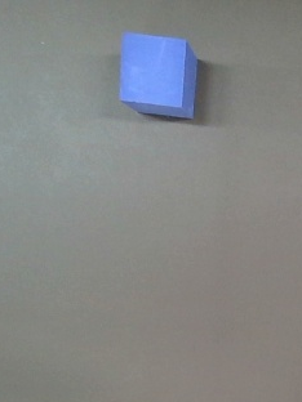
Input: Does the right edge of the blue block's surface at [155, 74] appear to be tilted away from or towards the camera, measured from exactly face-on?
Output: Towards
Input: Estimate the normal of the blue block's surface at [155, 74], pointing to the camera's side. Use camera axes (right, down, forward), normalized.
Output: (-0.21, 0.02, -0.98)
